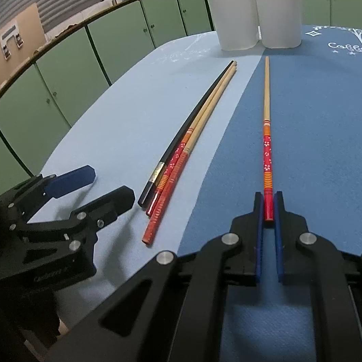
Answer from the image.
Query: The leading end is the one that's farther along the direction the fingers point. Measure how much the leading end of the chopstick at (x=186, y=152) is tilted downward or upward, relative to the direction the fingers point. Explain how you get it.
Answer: Ends: upper (x=236, y=65); lower (x=146, y=244)
Axis, lower to upper (right, down, forward): (0.38, -0.82, 0.43)
Fingers: (0.38, -0.40, 0.83)
Result: up by 33°
